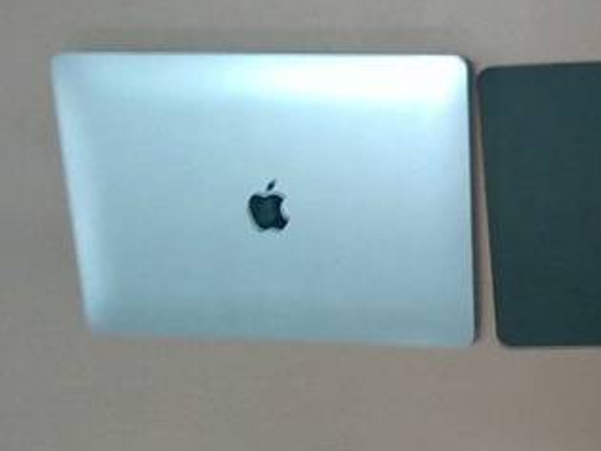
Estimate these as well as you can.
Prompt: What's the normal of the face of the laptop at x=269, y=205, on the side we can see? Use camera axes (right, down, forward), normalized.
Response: (-0.45, 0.23, -0.86)

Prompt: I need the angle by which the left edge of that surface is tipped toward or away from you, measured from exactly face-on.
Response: 29° away.

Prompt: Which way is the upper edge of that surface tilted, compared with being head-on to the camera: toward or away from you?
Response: Toward.

